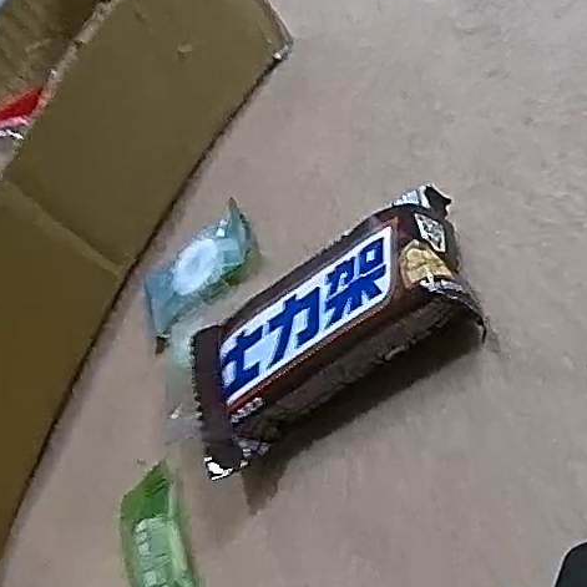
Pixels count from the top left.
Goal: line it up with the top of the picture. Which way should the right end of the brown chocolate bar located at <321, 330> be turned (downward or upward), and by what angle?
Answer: turn it downward by 34°
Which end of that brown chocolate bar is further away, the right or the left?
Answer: the left end
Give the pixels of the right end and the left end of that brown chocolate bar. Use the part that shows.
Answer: <472, 233> and <176, 433>
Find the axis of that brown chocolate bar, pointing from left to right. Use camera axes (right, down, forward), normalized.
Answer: x=0.76, y=-0.50, z=-0.41
